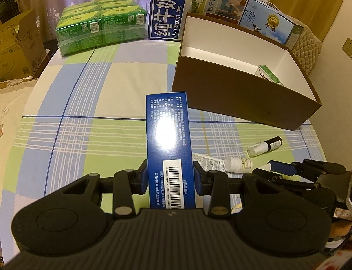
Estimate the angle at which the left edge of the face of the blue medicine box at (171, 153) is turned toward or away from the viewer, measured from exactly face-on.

0 degrees

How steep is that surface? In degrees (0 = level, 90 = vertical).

17 degrees

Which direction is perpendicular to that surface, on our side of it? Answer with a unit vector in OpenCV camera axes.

(0.03, -0.23, -0.97)

